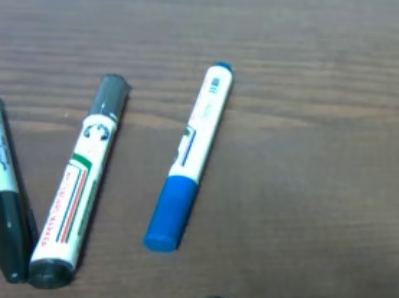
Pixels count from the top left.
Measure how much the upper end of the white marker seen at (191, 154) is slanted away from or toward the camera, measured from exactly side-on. Away by 40°.
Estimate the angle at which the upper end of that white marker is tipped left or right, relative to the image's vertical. Right by 19°.
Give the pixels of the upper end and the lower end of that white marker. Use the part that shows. (223, 62) and (158, 250)
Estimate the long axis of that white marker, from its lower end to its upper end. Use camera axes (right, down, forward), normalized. (0.23, -0.74, 0.63)
